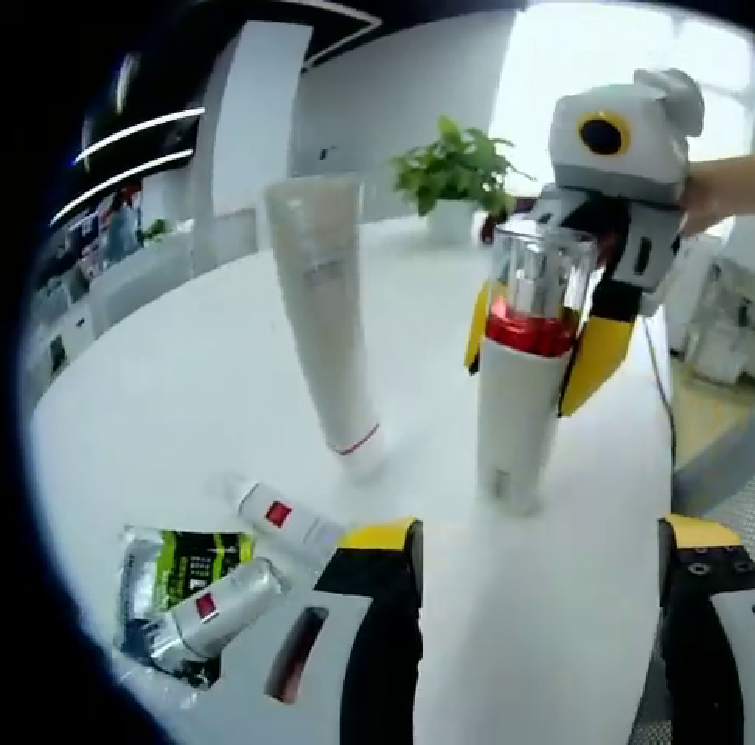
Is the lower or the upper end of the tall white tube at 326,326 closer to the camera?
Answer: the upper end
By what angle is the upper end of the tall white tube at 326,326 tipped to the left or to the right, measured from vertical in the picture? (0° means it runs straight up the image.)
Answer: to the left by 10 degrees
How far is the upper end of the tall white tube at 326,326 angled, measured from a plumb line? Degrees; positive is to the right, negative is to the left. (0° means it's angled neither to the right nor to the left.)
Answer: -1
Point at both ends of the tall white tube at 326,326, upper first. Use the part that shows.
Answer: 315,176 and 365,474
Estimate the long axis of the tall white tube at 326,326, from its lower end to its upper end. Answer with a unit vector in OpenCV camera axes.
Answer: (-0.15, -0.86, -0.49)
